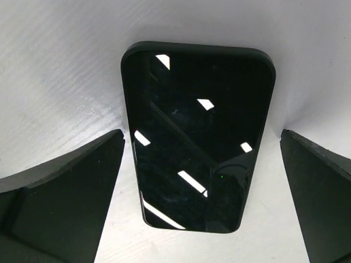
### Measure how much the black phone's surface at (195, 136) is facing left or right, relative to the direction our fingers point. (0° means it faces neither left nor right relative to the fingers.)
3 degrees left

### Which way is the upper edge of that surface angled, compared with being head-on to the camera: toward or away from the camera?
Toward the camera

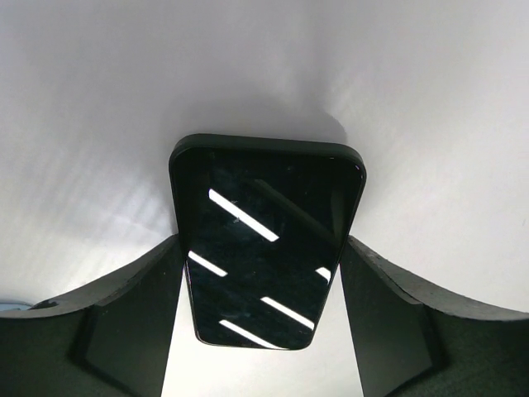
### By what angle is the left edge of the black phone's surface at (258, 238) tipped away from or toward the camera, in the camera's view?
0 degrees

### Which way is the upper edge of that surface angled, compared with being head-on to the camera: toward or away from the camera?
Toward the camera

